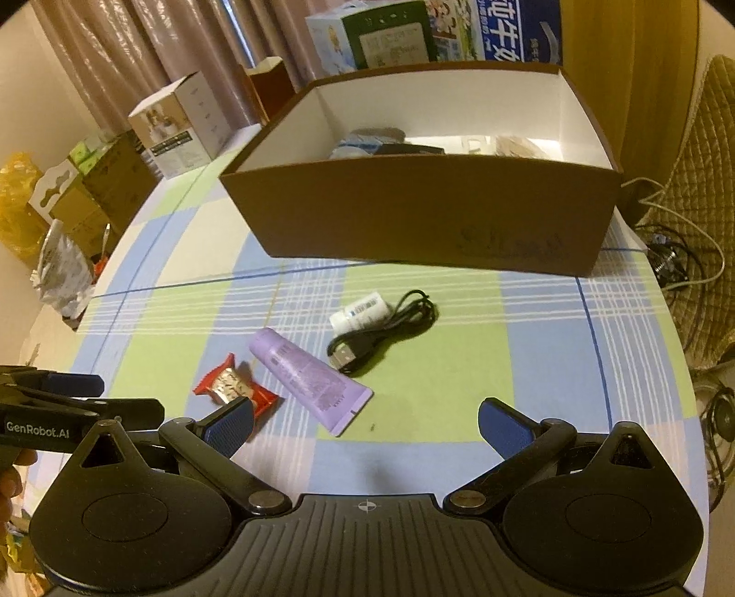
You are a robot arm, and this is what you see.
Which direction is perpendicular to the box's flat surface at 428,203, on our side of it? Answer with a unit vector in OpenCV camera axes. (-0.27, 0.82, -0.51)
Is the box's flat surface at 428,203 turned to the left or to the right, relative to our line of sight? Left.
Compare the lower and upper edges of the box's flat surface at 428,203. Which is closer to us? Upper.
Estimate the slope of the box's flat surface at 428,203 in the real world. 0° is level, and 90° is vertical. 89°.
